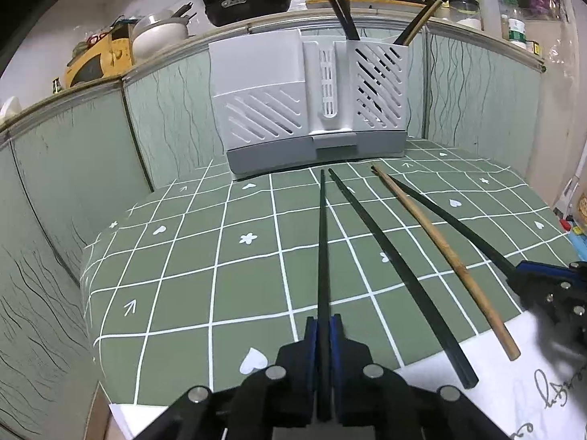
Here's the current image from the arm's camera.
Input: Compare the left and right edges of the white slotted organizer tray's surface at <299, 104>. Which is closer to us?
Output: left
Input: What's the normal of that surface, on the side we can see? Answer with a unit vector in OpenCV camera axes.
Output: (0.15, 0.52, -0.84)
